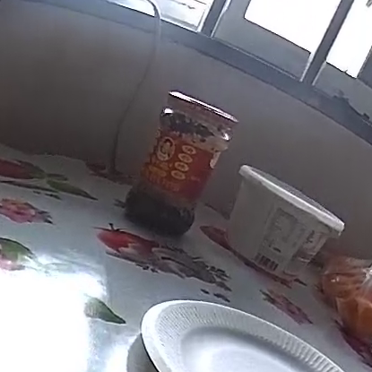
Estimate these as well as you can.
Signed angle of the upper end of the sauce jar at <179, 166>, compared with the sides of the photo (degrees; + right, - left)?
24

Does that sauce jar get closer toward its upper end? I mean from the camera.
yes

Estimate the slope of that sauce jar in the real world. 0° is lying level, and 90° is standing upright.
89°

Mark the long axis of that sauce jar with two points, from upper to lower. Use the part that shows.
<208, 104> and <151, 229>

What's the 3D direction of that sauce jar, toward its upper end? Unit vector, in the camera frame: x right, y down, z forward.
[0.42, -0.89, -0.18]

